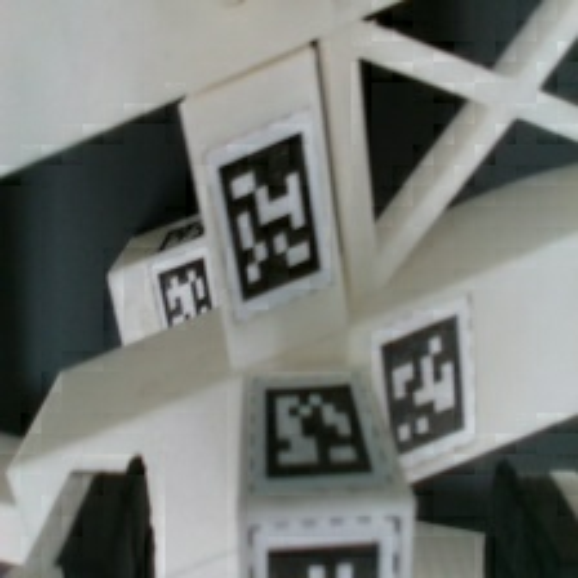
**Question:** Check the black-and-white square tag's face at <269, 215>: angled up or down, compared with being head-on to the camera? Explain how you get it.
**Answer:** Normal (right, down, forward): x=0.01, y=0.35, z=-0.94
Result: Down

